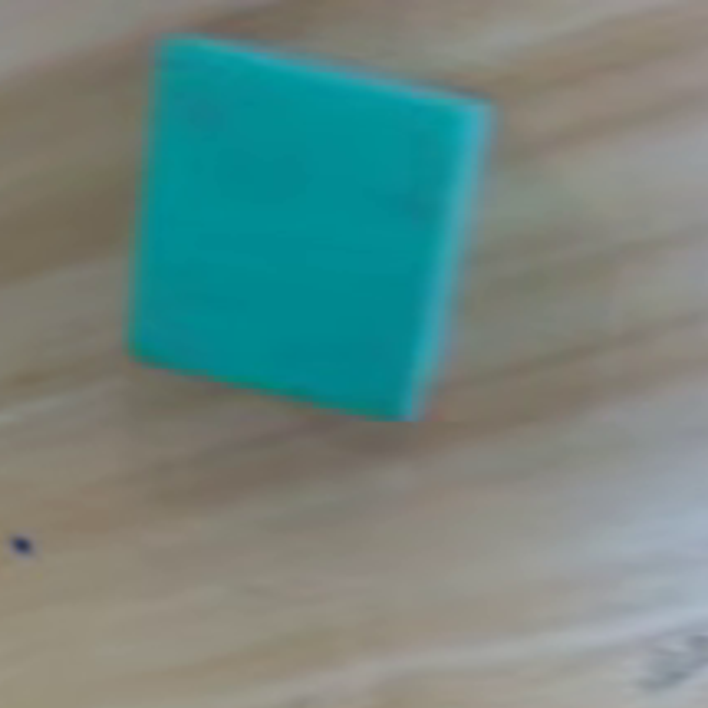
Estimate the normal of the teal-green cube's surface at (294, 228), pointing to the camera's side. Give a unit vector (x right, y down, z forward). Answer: (-0.17, 0.17, -0.97)
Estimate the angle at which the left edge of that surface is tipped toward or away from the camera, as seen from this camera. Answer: Away from the camera by 12°
